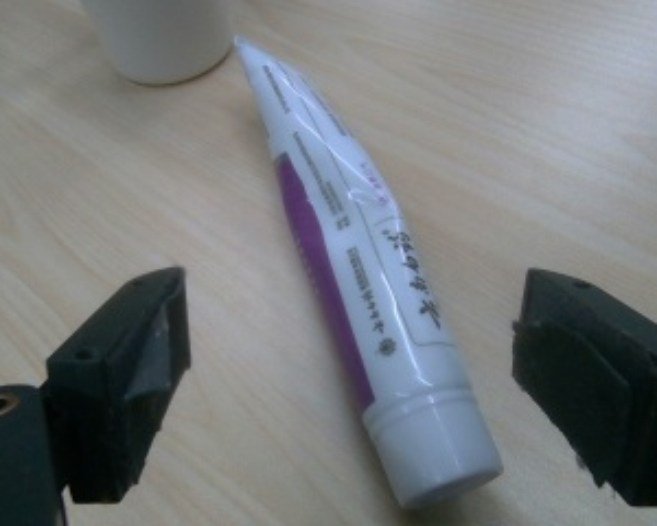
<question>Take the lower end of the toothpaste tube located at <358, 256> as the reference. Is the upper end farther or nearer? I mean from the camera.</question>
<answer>Farther</answer>
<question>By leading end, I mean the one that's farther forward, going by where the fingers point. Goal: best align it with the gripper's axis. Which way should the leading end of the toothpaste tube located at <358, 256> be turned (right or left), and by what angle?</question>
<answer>Turn it 20° right</answer>
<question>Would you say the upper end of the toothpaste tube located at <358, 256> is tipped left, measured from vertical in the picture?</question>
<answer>Yes</answer>
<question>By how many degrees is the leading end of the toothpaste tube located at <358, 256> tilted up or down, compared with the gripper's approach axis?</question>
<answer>37° up</answer>
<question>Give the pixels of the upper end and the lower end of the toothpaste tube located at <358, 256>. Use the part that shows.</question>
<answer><258, 28> and <461, 492></answer>
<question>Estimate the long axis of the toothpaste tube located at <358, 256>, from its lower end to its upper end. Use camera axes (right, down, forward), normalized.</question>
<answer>x=-0.31, y=-0.79, z=0.54</answer>
